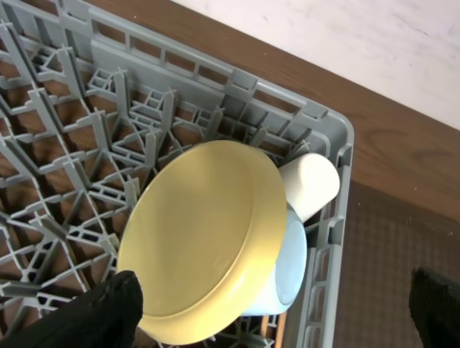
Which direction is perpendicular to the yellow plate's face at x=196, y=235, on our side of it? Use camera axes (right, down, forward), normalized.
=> [-0.60, -0.47, -0.65]
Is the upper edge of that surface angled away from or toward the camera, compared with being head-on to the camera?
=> away
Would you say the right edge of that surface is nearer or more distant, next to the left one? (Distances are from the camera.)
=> nearer
